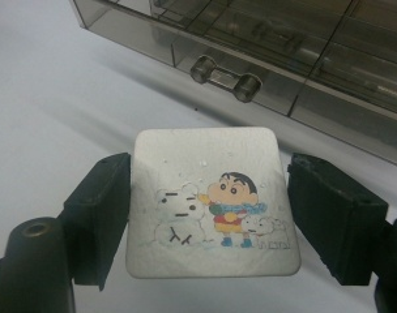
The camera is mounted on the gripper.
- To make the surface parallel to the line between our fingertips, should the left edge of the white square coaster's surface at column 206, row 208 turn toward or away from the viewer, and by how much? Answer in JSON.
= {"turn": "toward", "degrees": 2}
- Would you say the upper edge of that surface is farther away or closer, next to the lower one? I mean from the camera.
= farther away
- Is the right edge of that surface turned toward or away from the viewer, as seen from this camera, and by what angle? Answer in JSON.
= {"direction": "away", "degrees": 3}
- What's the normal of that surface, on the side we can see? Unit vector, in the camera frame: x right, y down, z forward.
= [0.02, -0.45, -0.89]
